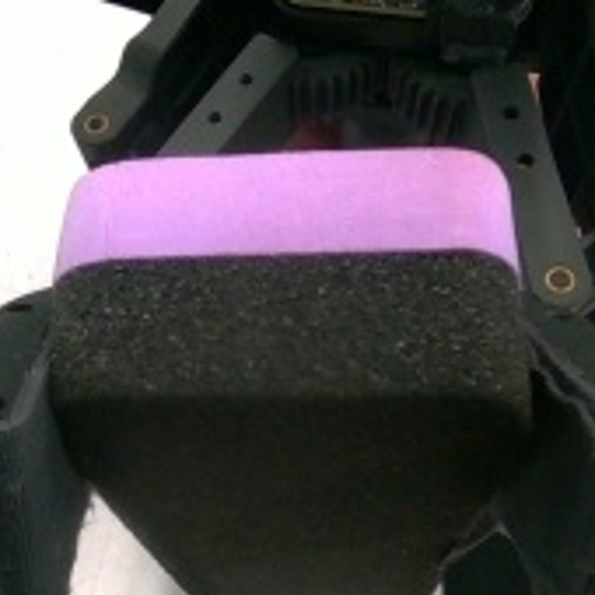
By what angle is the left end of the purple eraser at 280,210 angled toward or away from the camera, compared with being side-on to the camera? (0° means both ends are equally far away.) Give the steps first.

Ends: left 52,228; right 519,192
Axis, right to left (right, down, forward): (-0.99, 0.07, -0.09)
Result: Toward by 5 degrees.

